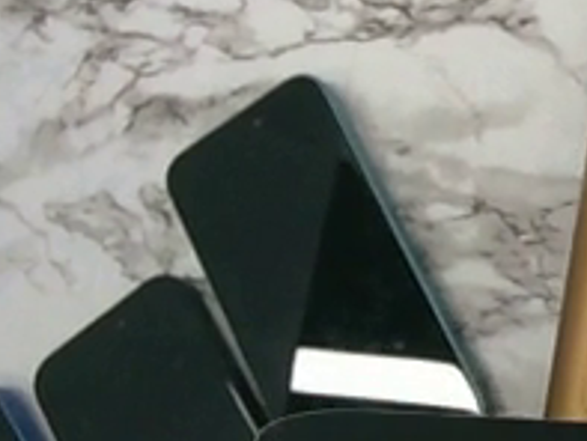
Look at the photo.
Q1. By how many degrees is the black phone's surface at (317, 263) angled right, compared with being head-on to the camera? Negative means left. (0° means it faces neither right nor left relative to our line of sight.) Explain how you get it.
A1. Normal (right, down, forward): [-0.54, -0.20, -0.82]
Result: -32

